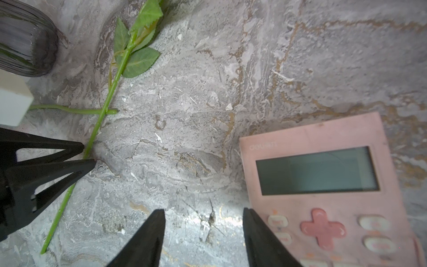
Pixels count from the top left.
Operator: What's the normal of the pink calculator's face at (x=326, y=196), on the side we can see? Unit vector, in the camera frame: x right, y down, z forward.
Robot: x=-0.34, y=-0.04, z=-0.94
